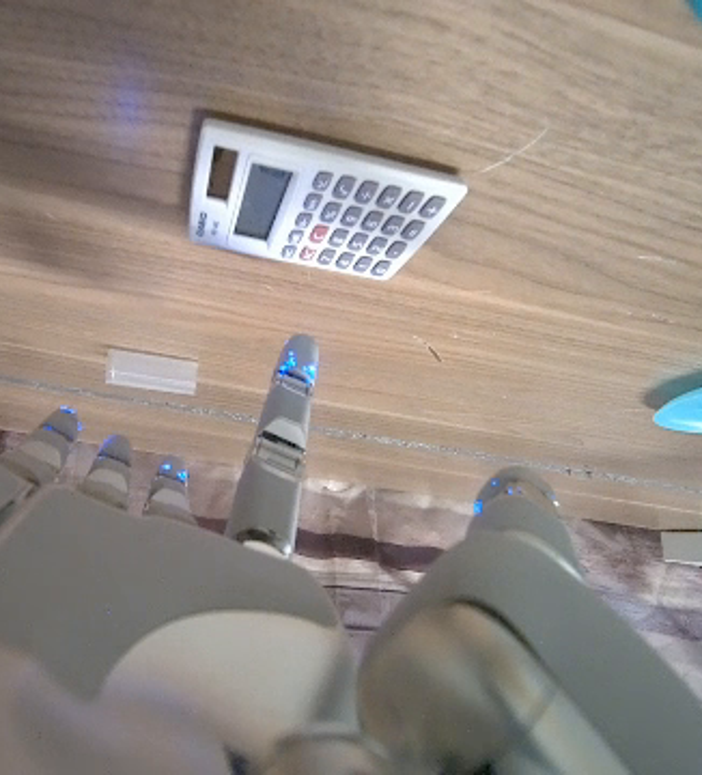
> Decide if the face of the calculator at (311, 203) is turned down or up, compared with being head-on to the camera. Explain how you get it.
Normal (right, down, forward): (-0.02, 0.92, -0.40)
Result: Down
